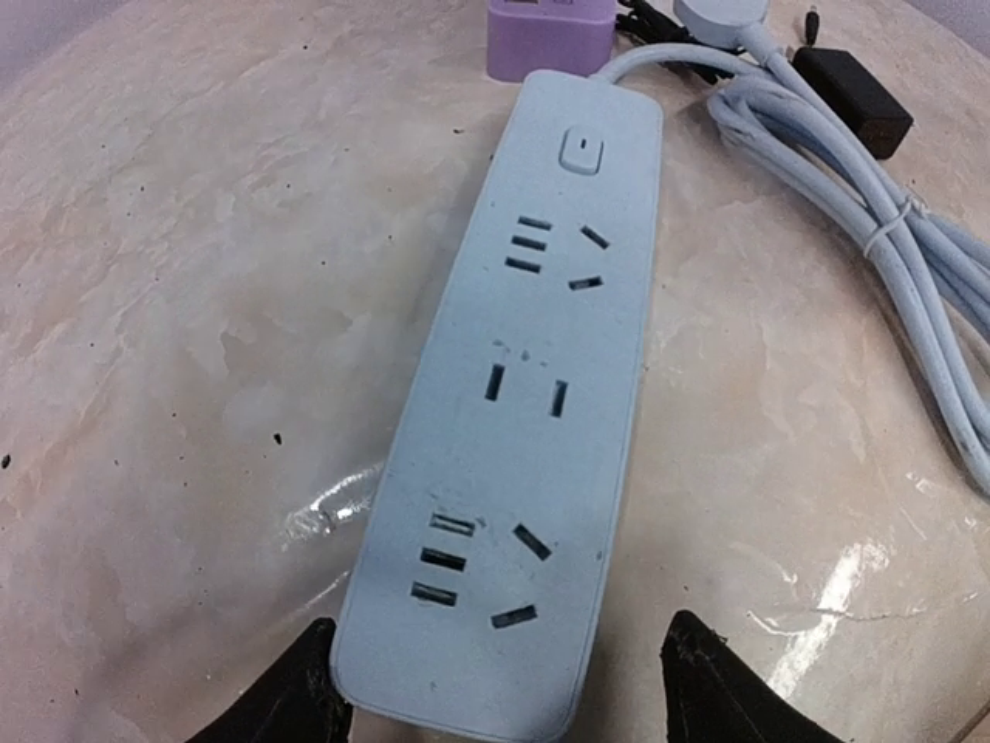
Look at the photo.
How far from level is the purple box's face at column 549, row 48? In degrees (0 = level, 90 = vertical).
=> 90 degrees
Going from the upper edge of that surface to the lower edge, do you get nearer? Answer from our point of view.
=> no
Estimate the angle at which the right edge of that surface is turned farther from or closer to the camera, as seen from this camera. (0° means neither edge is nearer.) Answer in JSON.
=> {"direction": "closer", "degrees": 8}
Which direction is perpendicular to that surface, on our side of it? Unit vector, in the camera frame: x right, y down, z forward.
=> [-0.18, 0.88, -0.44]
